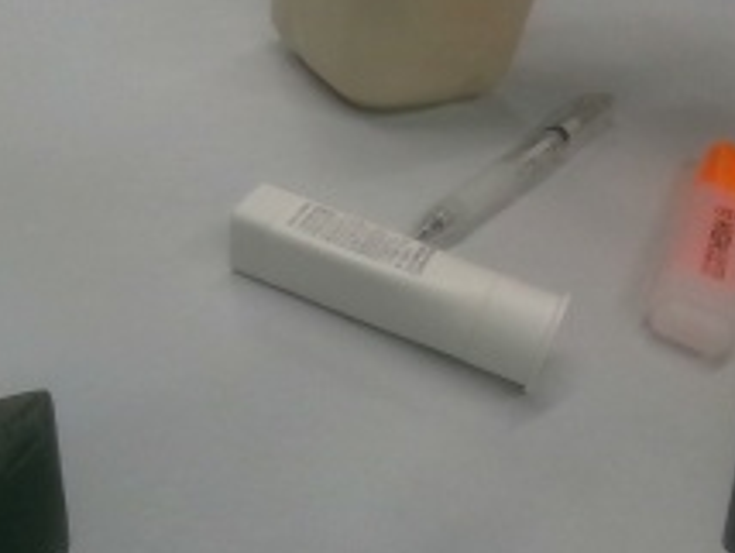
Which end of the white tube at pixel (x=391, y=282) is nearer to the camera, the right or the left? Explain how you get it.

Ends: right (x=552, y=347); left (x=232, y=219)
Axis, left to right (right, down, forward): (0.90, 0.36, -0.24)
Result: the right end

